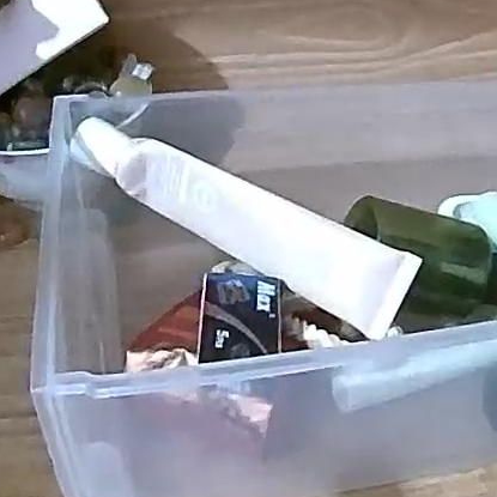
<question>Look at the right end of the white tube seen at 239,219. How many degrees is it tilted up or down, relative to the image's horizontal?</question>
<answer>27 deg down.</answer>
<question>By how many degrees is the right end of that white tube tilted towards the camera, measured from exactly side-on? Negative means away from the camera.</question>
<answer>17</answer>
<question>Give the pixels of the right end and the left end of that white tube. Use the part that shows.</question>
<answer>401,303 and 77,135</answer>
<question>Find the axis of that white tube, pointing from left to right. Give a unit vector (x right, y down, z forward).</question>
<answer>(0.86, 0.45, -0.25)</answer>
